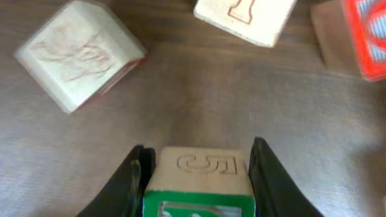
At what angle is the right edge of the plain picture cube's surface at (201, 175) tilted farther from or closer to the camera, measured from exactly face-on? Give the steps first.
Normal (right, down, forward): (-0.01, -0.95, -0.32)
Result: 0°

